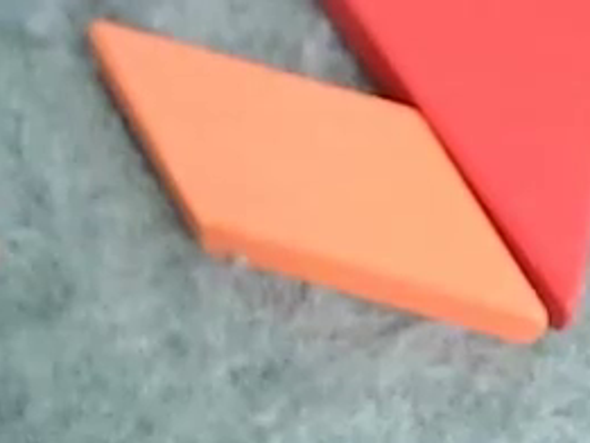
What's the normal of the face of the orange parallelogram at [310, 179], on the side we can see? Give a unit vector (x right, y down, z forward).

x=0.01, y=-0.45, z=-0.89

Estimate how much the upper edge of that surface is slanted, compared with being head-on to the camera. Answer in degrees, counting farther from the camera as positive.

29

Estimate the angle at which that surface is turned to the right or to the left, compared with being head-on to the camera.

right by 2°

